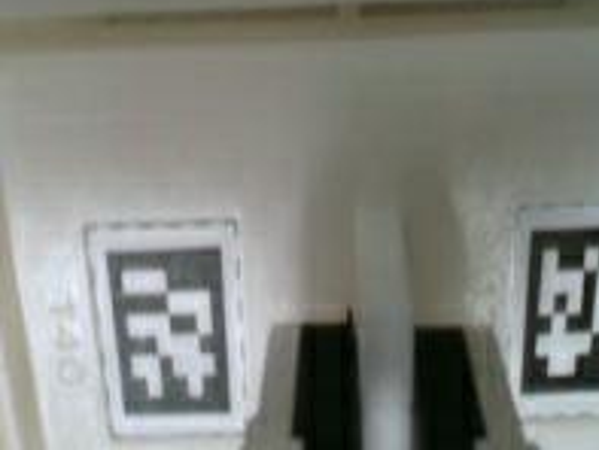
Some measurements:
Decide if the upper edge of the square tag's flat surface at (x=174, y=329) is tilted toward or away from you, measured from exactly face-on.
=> toward me
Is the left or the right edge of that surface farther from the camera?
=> the left edge
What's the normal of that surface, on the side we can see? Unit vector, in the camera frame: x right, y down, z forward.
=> (-0.10, 0.46, -0.88)
